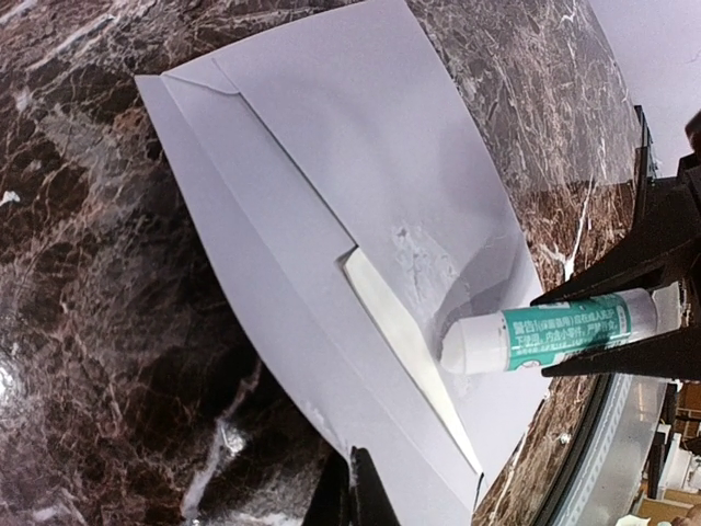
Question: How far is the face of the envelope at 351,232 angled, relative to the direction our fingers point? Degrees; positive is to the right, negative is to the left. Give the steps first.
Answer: Normal (right, down, forward): (0.56, -0.02, -0.83)
Fingers: (-0.02, -0.40, 0.92)
Result: 36

